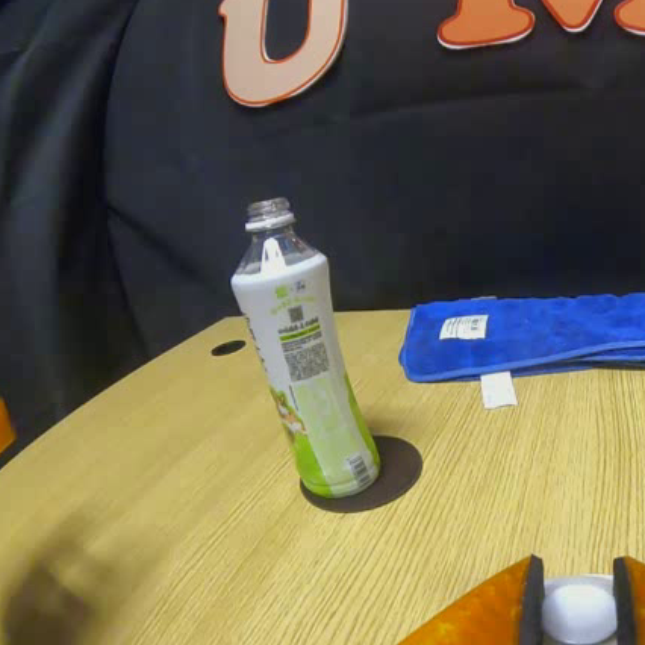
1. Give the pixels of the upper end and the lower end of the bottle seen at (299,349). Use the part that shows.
(264,200) and (355,493)
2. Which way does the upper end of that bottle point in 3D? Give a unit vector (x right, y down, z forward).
(-0.25, -0.95, -0.21)
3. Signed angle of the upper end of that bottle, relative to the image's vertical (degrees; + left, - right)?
17
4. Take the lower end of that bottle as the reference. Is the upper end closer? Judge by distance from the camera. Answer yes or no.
Yes.
